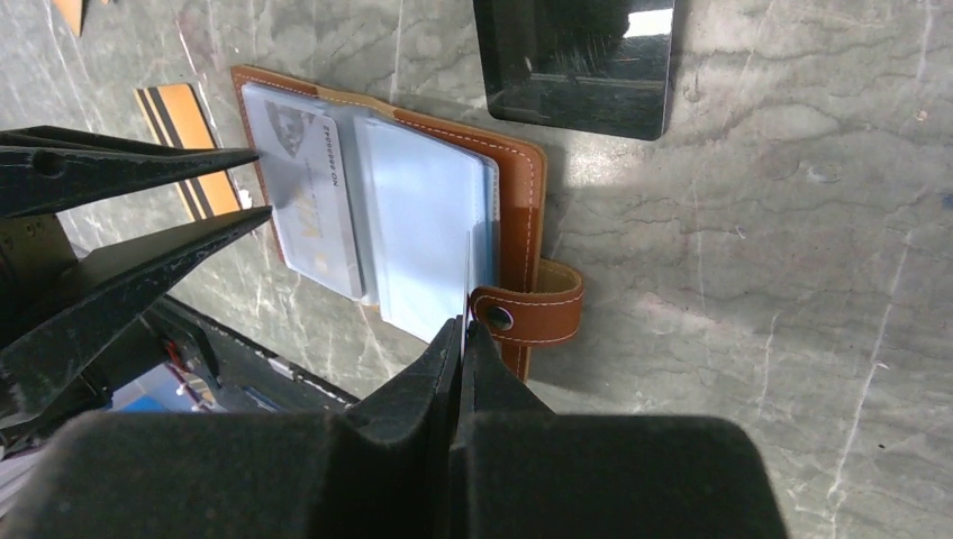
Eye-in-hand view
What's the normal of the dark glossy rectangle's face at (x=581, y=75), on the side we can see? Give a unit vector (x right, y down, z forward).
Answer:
(-0.58, 0.54, -0.61)
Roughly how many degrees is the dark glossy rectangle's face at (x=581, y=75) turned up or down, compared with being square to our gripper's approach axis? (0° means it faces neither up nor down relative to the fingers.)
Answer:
up by 10 deg
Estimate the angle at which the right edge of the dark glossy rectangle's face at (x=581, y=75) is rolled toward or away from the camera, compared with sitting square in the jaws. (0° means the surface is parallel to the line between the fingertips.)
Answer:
toward by 34 deg
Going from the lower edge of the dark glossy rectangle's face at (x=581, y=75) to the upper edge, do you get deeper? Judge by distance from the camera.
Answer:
no
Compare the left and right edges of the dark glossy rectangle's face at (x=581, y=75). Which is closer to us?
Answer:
right
